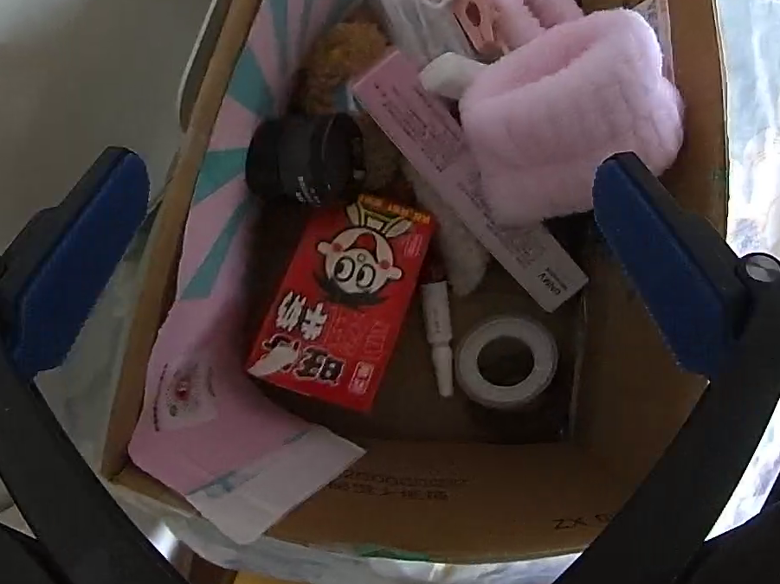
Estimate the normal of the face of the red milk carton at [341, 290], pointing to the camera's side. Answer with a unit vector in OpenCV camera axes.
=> x=0.14, y=0.05, z=-0.99
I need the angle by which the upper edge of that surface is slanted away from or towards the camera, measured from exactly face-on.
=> 3 degrees towards the camera.
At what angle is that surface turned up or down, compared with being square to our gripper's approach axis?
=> 43 degrees up.
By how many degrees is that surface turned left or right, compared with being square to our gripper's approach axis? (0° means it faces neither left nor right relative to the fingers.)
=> 8 degrees right.
